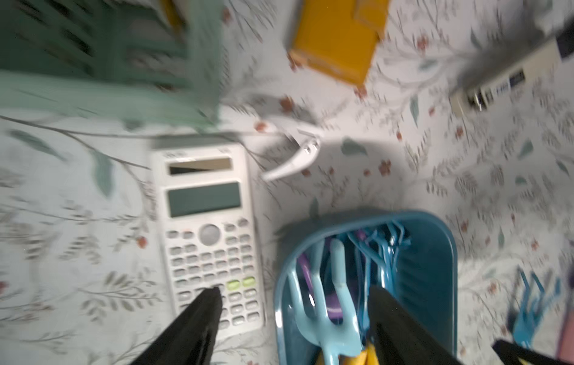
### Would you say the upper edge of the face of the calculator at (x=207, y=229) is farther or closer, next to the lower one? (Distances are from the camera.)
Closer

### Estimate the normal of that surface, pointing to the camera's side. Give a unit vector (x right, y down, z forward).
(0.20, 0.10, -0.97)

